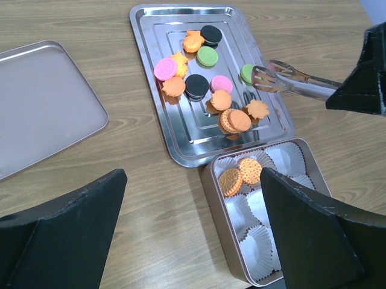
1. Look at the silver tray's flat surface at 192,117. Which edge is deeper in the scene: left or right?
Right
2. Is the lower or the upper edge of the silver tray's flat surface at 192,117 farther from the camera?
Upper
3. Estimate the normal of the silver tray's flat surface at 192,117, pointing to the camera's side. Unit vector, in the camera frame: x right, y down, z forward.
x=0.26, y=-0.33, z=-0.91
